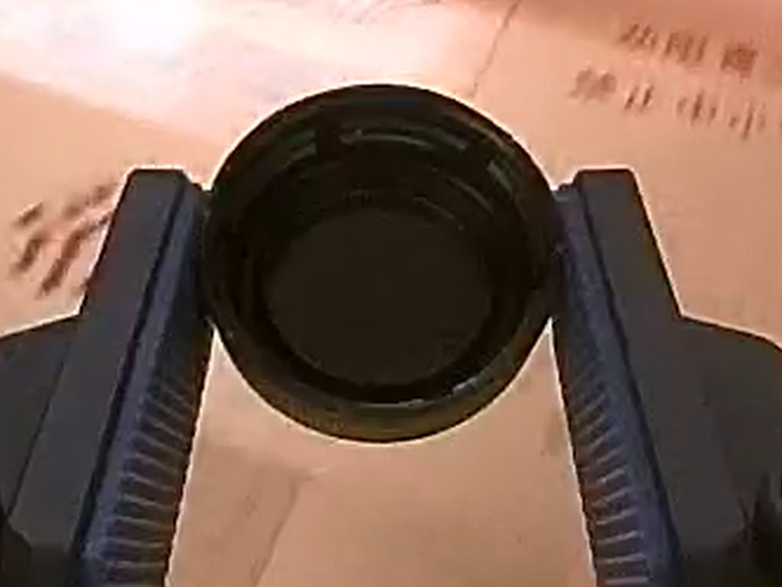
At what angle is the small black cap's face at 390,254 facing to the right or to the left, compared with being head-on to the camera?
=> 5 degrees to the left
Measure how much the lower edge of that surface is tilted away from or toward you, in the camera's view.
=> 2 degrees away from me
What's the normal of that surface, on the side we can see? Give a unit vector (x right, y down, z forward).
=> (-0.09, 0.05, -0.99)
